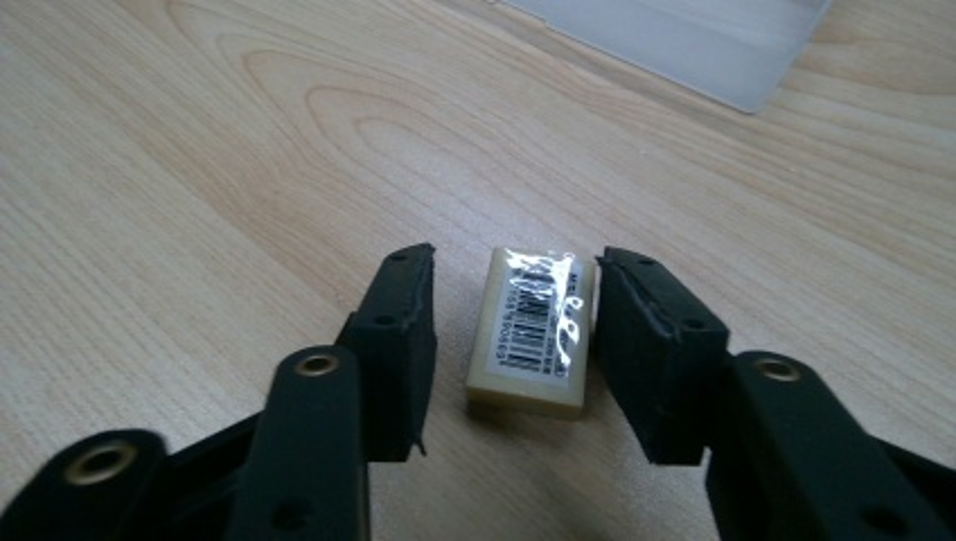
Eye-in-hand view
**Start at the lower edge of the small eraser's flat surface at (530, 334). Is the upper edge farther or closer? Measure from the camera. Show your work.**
Normal (right, down, forward): (0.00, -0.47, -0.88)
Result: Farther.

